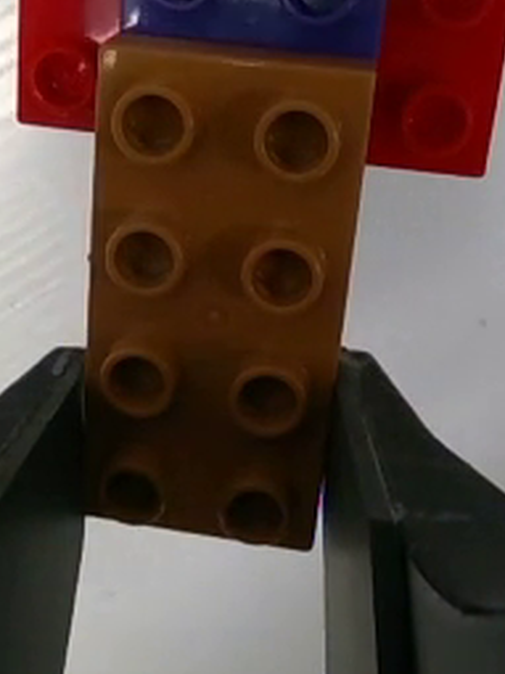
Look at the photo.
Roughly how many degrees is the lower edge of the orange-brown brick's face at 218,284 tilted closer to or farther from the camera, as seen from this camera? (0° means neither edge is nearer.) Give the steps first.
Normal (right, down, forward): x=-0.02, y=0.39, z=-0.92
Result: farther by 20 degrees
